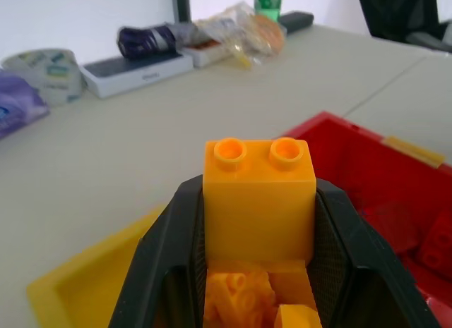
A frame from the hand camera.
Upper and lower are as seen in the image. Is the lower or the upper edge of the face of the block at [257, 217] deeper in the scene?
lower
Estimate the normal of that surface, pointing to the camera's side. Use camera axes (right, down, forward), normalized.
(-0.05, 0.15, -0.99)
